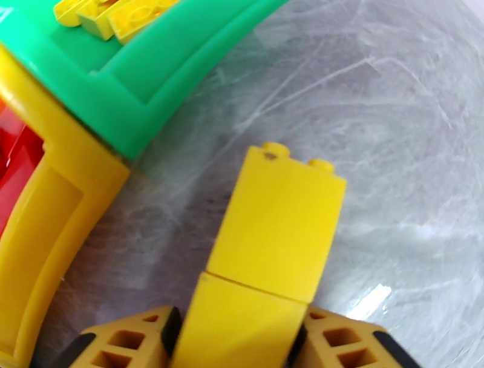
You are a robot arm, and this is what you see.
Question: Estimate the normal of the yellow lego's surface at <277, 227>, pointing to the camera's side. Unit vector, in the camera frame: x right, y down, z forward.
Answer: x=0.01, y=-0.21, z=-0.98

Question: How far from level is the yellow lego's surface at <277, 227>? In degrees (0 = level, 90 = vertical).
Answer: 1 degree

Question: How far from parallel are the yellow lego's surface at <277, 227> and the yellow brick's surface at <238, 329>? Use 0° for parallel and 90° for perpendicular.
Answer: 0 degrees

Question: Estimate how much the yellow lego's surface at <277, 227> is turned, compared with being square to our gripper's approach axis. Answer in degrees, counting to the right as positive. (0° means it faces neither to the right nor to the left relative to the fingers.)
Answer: -2

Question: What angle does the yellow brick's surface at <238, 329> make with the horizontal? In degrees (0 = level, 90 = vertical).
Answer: 1 degree

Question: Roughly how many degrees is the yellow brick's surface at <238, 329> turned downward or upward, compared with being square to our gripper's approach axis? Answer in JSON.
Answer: {"direction": "up", "degrees": 38}

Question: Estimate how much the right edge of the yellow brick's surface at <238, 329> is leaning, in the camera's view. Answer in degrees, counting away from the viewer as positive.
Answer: 0

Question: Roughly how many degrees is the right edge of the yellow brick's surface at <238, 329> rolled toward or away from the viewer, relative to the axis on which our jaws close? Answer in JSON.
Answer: {"direction": "toward", "degrees": 1}

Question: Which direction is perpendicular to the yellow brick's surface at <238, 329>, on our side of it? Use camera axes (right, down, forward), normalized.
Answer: x=0.02, y=-0.21, z=-0.98

